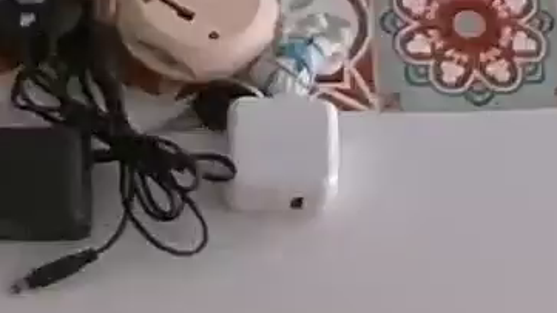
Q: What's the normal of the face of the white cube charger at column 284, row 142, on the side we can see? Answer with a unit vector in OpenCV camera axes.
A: x=0.05, y=-0.45, z=-0.89
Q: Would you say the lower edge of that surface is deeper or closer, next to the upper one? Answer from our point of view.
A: Closer
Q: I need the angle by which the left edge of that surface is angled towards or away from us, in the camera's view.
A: Towards by 3 deg
